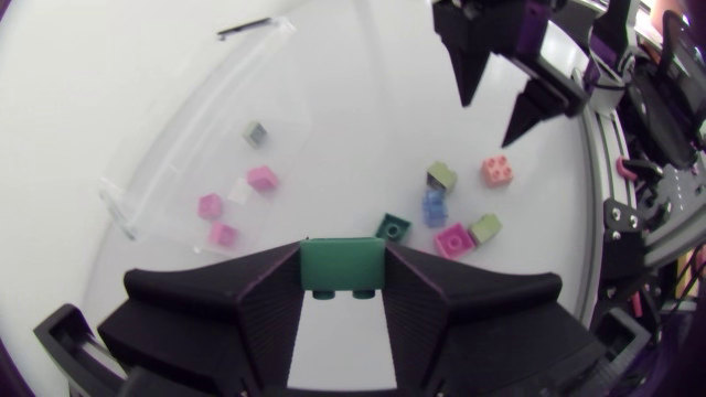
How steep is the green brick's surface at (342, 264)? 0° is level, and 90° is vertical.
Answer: 26°
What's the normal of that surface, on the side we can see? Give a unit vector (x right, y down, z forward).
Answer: x=0.03, y=-0.06, z=-1.00
